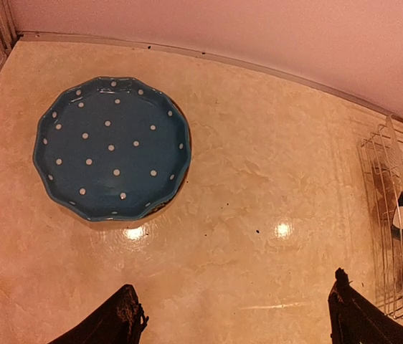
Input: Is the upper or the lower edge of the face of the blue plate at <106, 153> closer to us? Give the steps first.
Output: Normal (right, down, forward): (0.30, -0.34, -0.89)
Result: the lower edge
